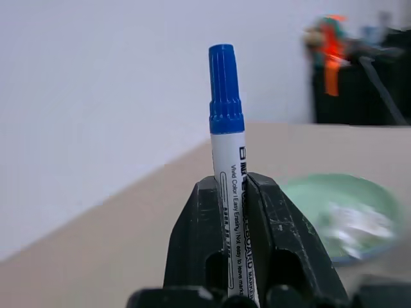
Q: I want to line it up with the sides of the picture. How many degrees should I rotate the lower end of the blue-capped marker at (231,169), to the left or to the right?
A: turn it to the left by 5°
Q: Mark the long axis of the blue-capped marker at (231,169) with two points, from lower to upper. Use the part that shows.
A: (243,302) and (218,44)
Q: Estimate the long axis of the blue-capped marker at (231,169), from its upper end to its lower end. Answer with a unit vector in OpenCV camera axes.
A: [0.10, 0.99, 0.05]
